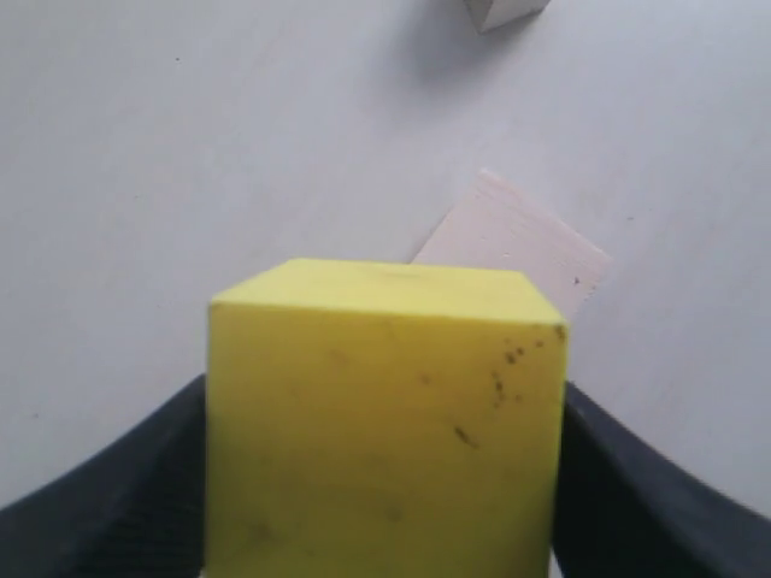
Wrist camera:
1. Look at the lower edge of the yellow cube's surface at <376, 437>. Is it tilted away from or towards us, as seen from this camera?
Away.
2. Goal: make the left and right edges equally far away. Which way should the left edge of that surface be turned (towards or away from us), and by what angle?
Turn it 7 degrees towards us.
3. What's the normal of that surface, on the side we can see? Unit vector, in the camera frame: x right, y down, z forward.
x=-0.09, y=0.17, z=-0.98
